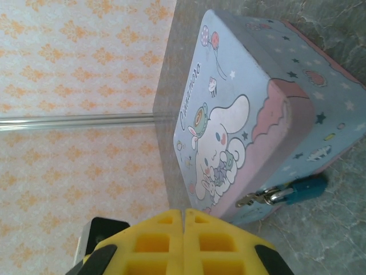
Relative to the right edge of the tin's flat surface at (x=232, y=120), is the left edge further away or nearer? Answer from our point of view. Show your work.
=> Normal (right, down, forward): [-0.94, 0.08, -0.32]
Result: further away
